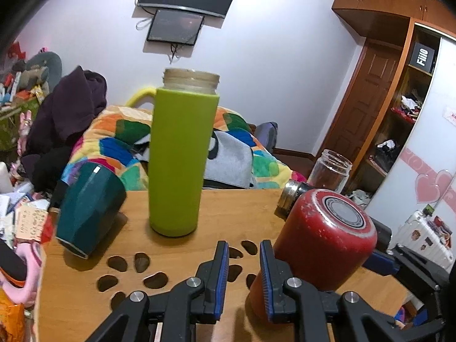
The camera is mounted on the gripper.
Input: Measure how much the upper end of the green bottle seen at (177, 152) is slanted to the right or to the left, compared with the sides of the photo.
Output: Right by 8°
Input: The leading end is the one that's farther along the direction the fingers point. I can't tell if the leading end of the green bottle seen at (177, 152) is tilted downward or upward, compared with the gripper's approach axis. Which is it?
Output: Down
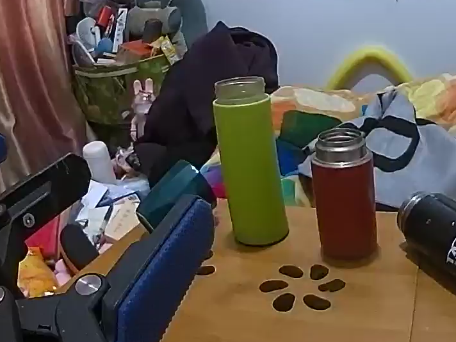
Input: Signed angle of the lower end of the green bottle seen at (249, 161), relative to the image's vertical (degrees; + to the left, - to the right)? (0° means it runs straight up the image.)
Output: -8
